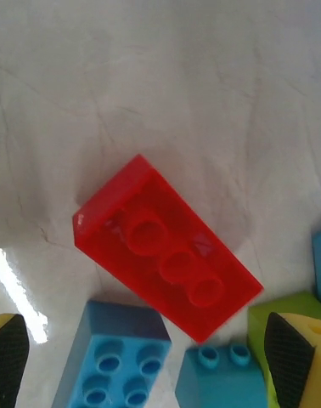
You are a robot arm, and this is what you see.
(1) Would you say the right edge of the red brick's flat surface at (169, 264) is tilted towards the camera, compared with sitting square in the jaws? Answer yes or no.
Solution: no
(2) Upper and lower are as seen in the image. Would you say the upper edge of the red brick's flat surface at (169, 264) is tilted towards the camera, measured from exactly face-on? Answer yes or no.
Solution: yes
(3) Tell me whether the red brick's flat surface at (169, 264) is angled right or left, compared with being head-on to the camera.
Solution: right
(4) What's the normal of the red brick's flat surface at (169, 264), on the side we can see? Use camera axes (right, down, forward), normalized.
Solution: x=0.29, y=0.39, z=-0.87
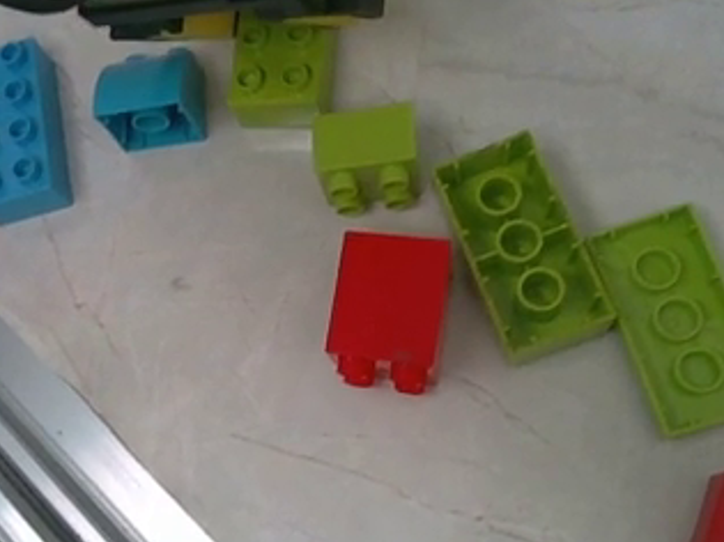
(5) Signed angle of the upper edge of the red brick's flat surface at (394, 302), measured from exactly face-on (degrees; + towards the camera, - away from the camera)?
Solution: -15
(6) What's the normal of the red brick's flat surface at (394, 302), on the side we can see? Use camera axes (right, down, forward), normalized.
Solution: x=-0.12, y=-0.28, z=-0.95
